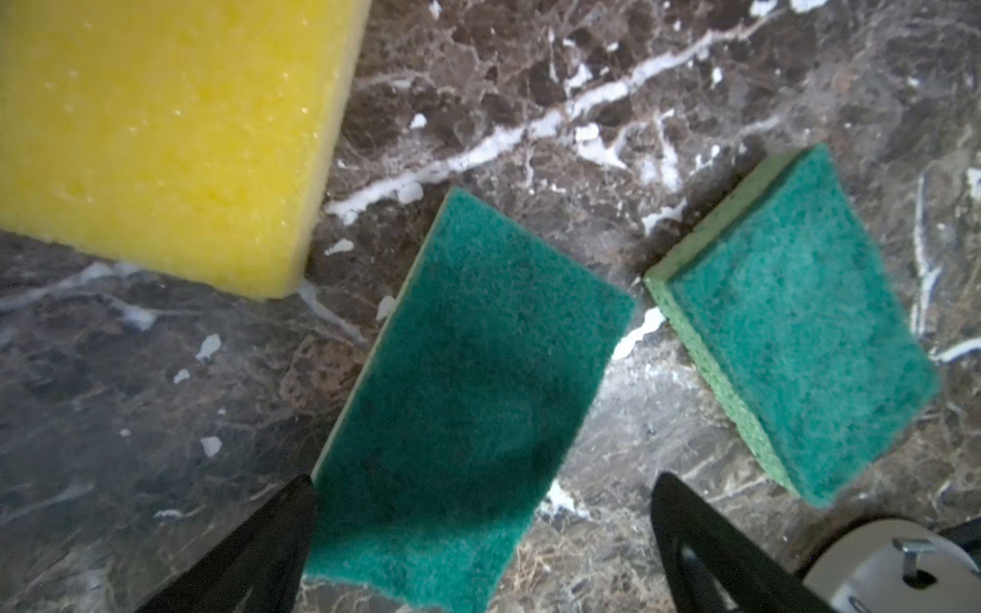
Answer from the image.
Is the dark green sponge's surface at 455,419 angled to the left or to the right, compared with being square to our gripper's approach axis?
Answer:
to the right
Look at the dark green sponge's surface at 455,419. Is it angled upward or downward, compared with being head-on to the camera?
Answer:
downward
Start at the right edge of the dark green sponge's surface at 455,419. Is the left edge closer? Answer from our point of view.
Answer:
yes
